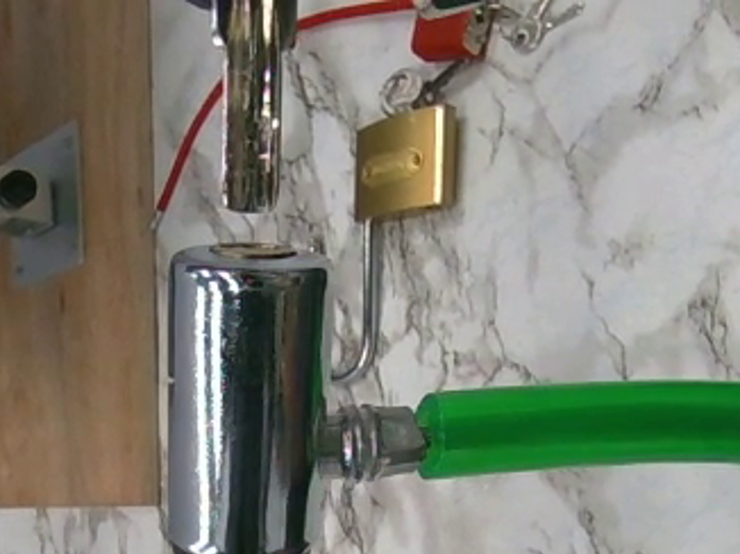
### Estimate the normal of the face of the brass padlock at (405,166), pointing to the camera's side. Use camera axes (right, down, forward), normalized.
x=-0.66, y=-0.12, z=-0.75

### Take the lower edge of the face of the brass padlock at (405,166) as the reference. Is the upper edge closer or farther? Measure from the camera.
Farther

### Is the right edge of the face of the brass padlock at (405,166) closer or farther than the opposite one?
Closer

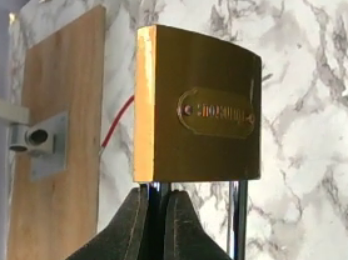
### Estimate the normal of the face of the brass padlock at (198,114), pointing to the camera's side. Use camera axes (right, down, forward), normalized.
x=0.66, y=0.00, z=-0.75

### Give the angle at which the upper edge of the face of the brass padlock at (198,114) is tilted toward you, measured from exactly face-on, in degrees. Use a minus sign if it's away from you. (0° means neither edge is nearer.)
-2

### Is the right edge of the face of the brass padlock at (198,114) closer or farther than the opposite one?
Farther

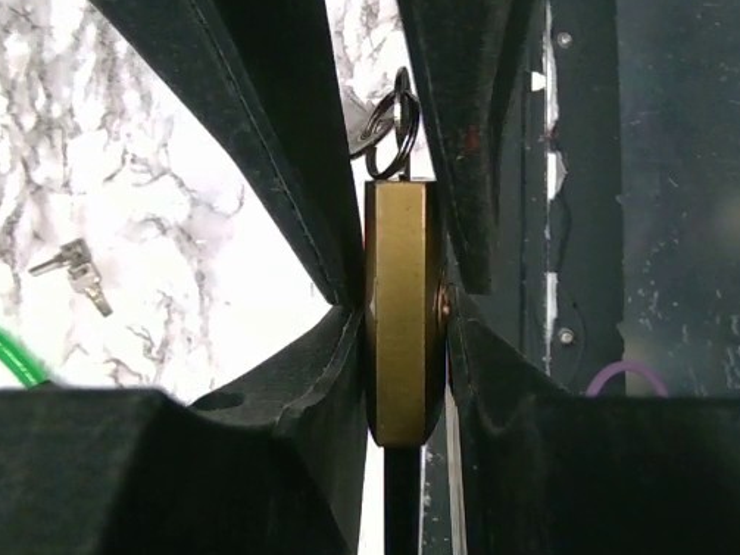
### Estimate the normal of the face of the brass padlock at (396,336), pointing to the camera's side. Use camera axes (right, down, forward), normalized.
x=-0.16, y=0.18, z=-0.97

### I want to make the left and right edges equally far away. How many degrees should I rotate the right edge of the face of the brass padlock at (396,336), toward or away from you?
Turn it 7 degrees away from me

